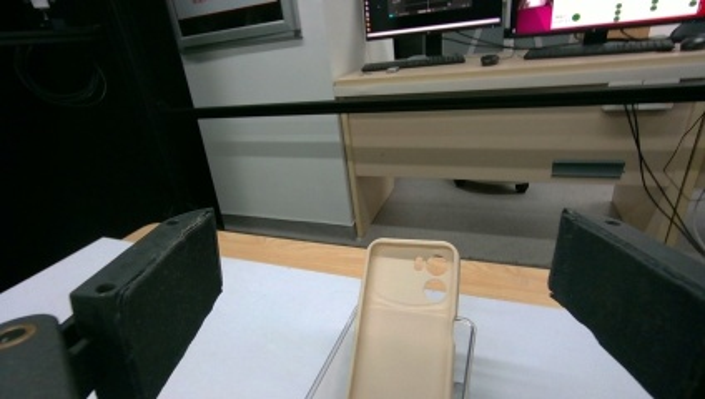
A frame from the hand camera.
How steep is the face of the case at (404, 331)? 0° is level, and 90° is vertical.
38 degrees
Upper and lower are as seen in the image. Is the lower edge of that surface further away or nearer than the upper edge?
nearer
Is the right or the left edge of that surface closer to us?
the right edge
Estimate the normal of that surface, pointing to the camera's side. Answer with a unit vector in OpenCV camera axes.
(-0.28, -0.47, -0.84)
